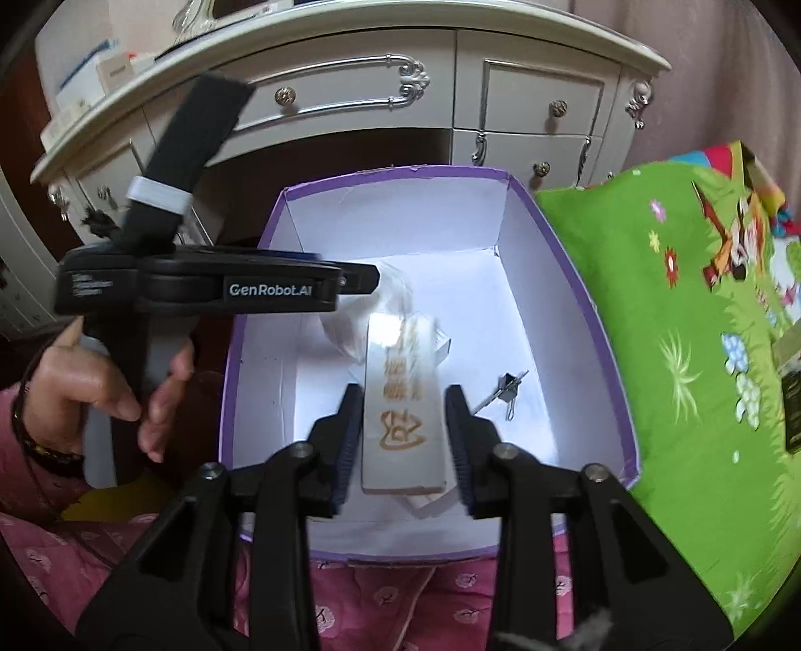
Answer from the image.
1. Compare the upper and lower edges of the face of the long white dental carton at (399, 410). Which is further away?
upper
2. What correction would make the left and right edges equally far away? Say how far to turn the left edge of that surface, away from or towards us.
turn it towards us by 2 degrees
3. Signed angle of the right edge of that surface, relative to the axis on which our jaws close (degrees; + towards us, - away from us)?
2
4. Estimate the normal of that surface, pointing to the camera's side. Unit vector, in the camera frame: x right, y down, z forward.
[-0.04, -0.55, -0.83]
